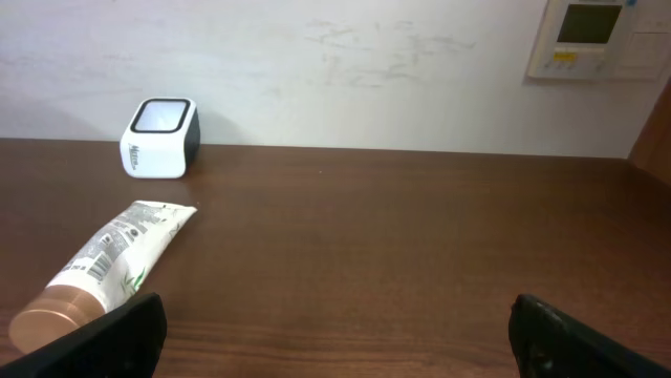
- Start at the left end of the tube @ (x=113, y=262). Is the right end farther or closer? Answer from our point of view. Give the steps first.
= Ends: right (x=181, y=195); left (x=21, y=350)
Axis, left to right (right, down, forward): (-0.07, -0.33, 0.94)
Result: farther
